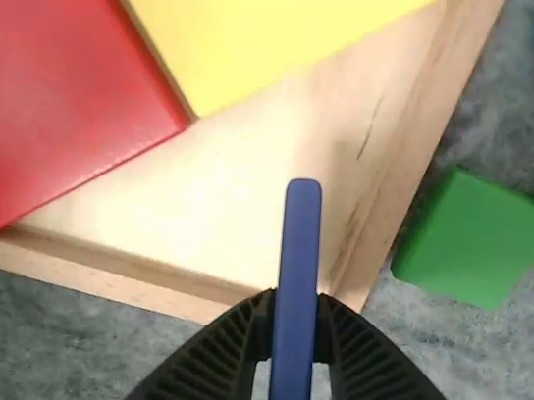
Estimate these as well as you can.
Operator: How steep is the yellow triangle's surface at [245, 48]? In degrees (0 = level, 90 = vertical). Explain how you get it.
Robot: Normal (right, down, forward): [-0.19, 0.35, -0.92]
Up: [-0.13, 0.38, -0.92]
Result: 4°
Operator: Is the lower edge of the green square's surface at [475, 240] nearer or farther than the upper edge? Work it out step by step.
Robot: Normal (right, down, forward): [-0.16, 0.33, -0.93]
Result: farther
